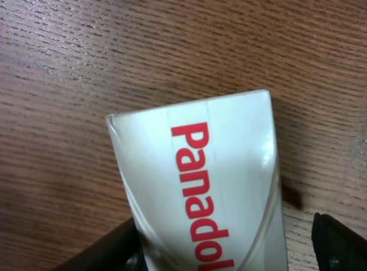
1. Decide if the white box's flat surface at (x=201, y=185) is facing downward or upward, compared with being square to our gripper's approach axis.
Up
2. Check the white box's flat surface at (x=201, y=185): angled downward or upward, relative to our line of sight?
Down
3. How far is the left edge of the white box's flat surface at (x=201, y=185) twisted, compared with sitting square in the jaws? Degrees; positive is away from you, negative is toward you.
-2
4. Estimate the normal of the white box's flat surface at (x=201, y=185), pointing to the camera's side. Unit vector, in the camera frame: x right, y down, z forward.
(-0.20, 0.14, -0.97)
